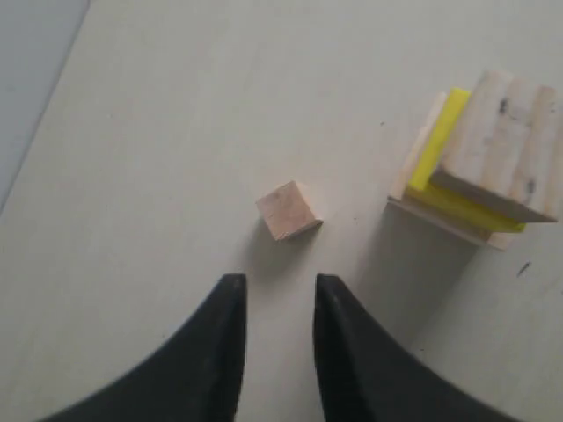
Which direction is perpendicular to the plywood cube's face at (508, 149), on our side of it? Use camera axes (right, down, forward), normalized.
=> x=-0.22, y=-0.09, z=-0.97
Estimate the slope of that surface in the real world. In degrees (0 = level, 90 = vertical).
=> 3°.
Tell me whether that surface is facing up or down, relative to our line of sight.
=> Up.
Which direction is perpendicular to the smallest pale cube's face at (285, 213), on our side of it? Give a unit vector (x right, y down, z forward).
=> x=-0.25, y=-0.05, z=-0.97
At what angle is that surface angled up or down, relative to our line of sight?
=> Up by 3°.
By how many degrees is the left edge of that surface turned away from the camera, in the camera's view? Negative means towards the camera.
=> 14
